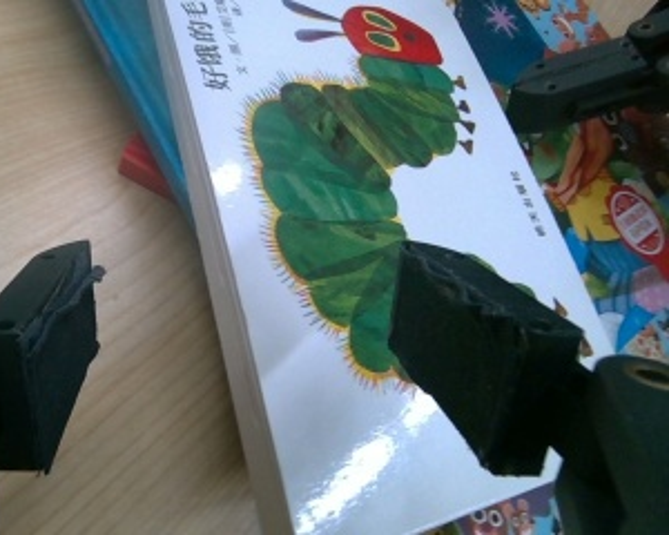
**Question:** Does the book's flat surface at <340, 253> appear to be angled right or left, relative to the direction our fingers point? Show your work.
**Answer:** Normal (right, down, forward): [0.55, -0.35, -0.76]
Fingers: [-0.26, -0.30, 0.92]
Result: right

